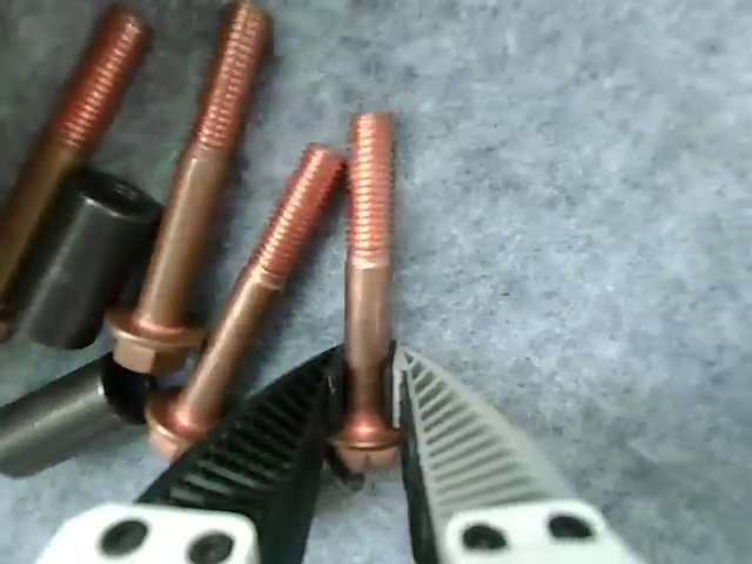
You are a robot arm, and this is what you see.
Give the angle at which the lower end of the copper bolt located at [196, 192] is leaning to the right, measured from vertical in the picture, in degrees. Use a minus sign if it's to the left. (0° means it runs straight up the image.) -18
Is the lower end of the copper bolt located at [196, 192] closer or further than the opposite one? Further
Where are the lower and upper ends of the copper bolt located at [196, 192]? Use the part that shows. [138, 371] and [256, 6]
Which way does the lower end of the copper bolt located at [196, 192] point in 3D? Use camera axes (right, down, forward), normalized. (-0.36, 0.91, 0.18)
